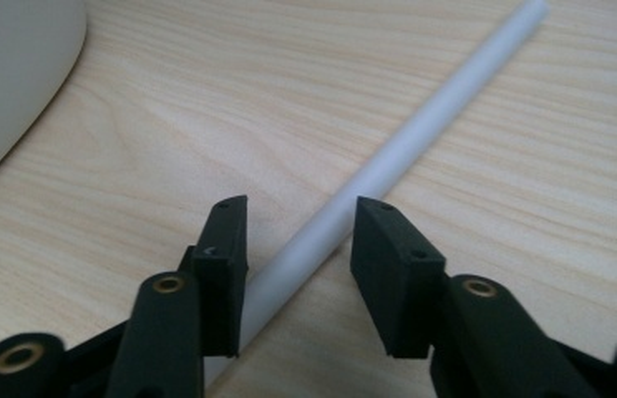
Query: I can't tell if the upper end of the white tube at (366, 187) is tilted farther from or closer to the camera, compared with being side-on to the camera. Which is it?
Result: Farther from the camera.
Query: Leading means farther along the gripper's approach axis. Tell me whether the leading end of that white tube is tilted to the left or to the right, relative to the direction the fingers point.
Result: To the right.
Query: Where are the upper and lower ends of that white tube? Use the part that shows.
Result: (542, 1) and (228, 332)
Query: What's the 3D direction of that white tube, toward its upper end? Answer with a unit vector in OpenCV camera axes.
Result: (0.64, -0.63, 0.43)
